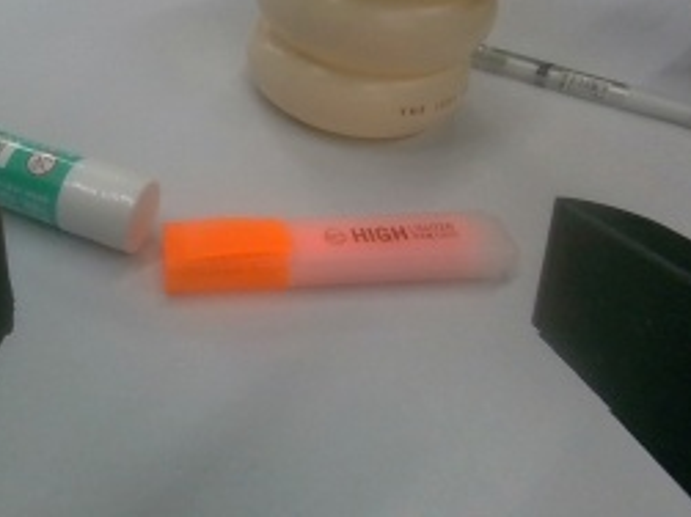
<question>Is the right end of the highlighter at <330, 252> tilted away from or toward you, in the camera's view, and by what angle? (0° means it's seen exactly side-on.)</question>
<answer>20 deg away from me</answer>
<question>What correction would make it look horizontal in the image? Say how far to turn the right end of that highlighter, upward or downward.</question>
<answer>Turn it 3 deg downward</answer>
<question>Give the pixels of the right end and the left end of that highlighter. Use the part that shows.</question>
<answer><515, 244> and <163, 259></answer>
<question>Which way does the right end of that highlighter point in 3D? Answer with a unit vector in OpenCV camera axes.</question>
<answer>(0.94, -0.05, 0.34)</answer>
